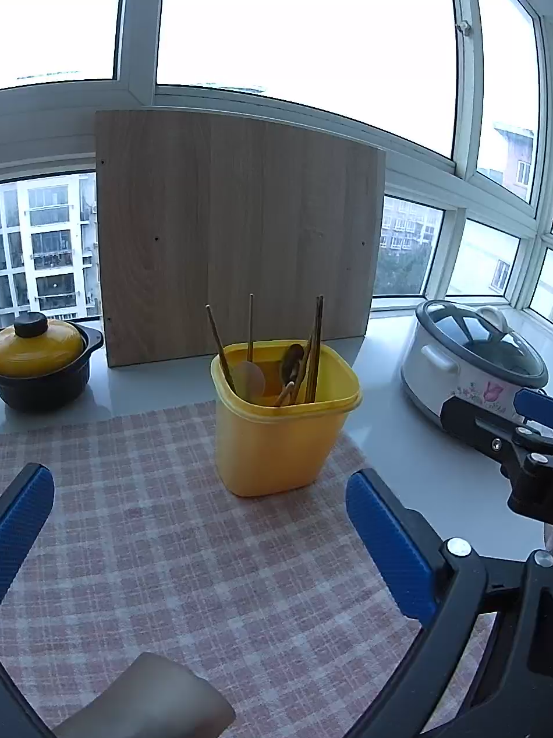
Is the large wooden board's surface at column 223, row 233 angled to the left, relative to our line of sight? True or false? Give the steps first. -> Normal (right, down, forward): x=0.49, y=0.44, z=-0.76
Result: False
